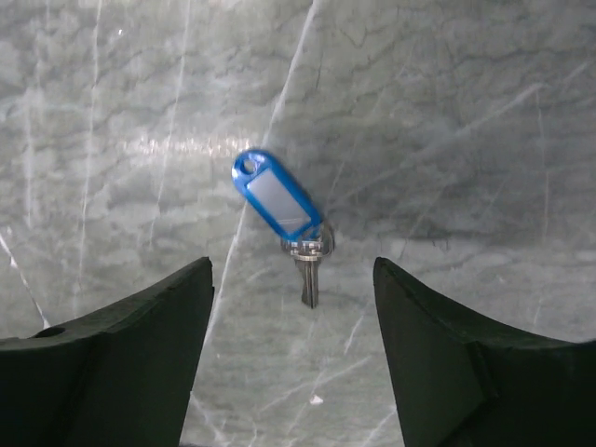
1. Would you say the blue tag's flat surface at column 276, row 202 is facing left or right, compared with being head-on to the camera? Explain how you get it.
Normal (right, down, forward): x=-0.16, y=0.50, z=-0.85
Result: left
